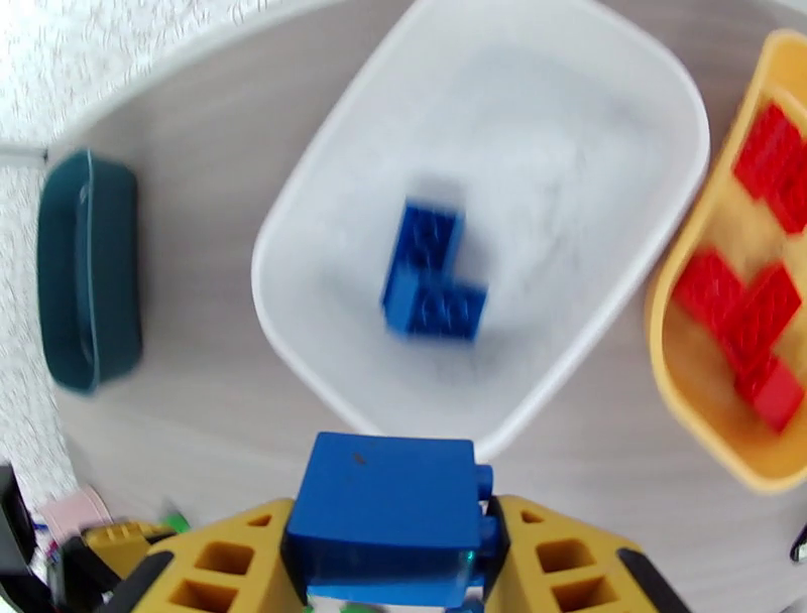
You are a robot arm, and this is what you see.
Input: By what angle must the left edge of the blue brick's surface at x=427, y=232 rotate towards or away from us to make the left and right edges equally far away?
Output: turn it 8 degrees towards us
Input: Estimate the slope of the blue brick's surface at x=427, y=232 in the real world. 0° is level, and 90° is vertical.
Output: 9 degrees
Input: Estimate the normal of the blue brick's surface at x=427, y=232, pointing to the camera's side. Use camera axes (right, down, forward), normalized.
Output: x=-0.19, y=0.14, z=-0.97
